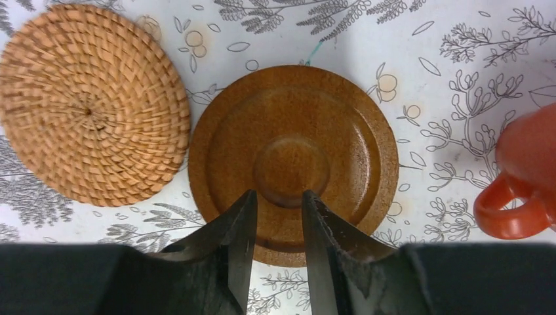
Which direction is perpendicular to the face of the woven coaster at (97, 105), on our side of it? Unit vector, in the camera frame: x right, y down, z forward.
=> [-0.08, 0.25, -0.97]
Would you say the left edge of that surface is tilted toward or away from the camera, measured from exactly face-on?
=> away
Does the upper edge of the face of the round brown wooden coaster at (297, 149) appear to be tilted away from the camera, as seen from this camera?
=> no
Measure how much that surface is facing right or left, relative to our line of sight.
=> 2 deg left
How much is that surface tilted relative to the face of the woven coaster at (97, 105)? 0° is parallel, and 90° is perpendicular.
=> 1 deg
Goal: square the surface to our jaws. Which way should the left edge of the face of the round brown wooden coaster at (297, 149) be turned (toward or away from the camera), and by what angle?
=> turn it 5 deg toward the camera
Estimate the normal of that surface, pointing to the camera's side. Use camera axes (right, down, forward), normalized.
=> [-0.10, 0.26, -0.96]
